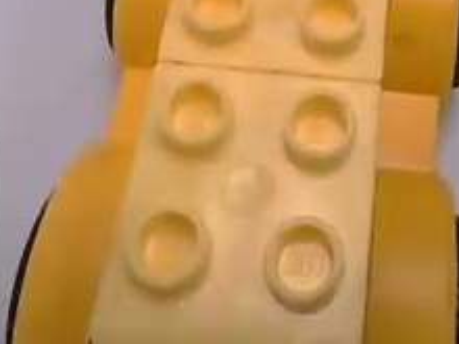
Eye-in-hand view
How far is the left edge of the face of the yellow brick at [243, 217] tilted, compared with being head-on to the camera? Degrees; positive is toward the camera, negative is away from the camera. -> -5
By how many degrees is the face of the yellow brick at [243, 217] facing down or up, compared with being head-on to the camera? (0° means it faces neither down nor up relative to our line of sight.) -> up by 14 deg
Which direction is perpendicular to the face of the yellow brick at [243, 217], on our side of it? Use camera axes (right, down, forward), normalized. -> (-0.10, -0.28, -0.95)
